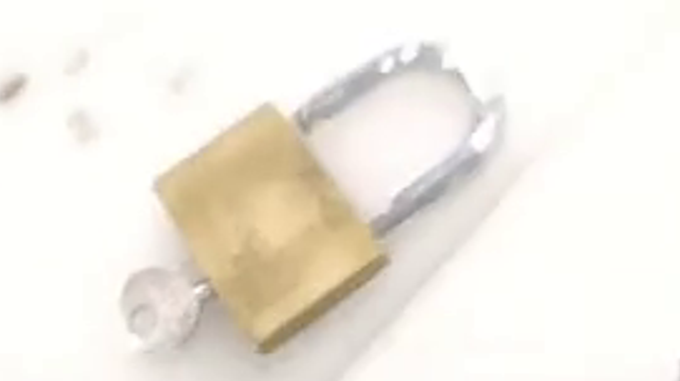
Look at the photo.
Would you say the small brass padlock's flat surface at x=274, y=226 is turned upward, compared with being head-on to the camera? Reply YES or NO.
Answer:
YES
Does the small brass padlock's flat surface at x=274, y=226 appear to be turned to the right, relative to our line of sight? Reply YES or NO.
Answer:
NO
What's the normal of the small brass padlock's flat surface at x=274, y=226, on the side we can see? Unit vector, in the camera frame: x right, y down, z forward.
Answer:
[-0.18, -0.36, -0.92]
